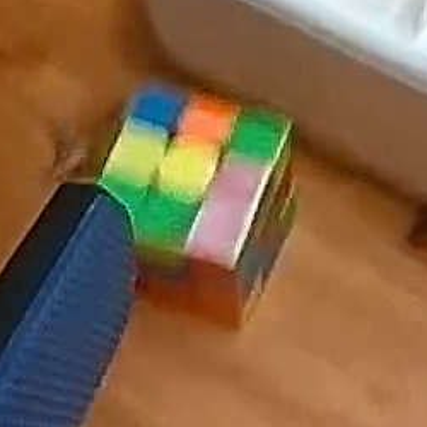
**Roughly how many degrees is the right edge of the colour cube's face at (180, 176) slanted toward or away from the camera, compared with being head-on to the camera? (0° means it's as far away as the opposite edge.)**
toward the camera by 8°

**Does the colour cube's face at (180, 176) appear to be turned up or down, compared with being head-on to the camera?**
up

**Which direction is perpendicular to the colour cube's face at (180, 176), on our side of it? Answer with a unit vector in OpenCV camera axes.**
x=-0.10, y=-0.47, z=-0.88

